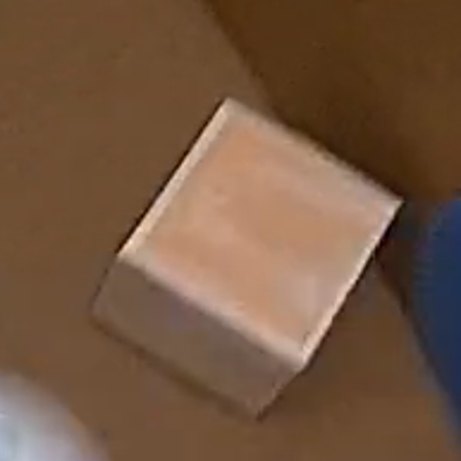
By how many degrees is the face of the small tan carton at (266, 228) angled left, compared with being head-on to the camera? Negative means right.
-11
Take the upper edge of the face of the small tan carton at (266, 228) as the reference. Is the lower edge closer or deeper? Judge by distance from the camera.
closer
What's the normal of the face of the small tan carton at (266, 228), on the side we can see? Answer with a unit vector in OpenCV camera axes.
(0.16, -0.36, -0.92)
